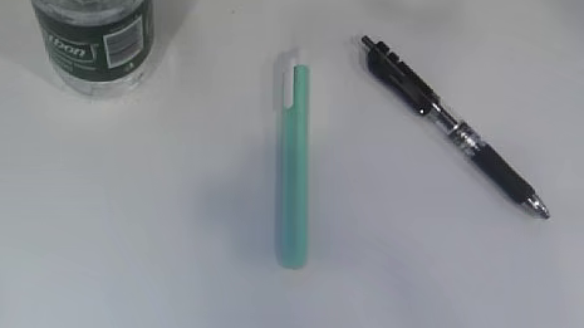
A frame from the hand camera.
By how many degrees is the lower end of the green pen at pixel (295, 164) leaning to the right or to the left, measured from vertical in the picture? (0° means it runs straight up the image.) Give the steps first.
Ends: lower (293, 268); upper (296, 54)
Result: 1 degree left
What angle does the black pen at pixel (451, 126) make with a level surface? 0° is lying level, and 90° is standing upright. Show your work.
Ends: left (359, 40); right (548, 217)
Axis, right to left (right, down, forward): (-0.71, -0.70, 0.09)
Up: (0.21, -0.33, -0.92)
Result: 0 degrees
